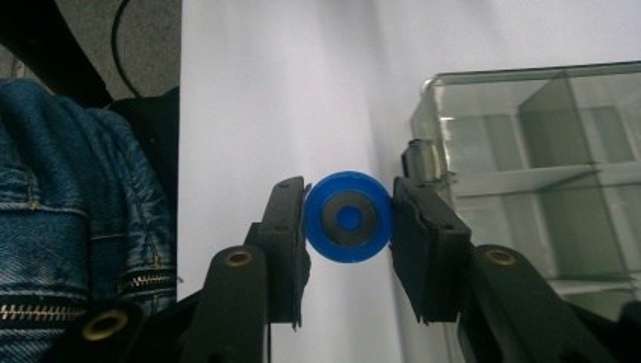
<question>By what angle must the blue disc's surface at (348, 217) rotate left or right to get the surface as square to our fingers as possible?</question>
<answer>turn it right by 3°</answer>
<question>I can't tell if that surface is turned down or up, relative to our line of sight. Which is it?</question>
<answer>down</answer>
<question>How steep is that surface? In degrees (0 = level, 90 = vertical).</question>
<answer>20°</answer>
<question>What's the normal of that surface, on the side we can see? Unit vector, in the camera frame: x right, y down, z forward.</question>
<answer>x=-0.04, y=0.08, z=-1.00</answer>
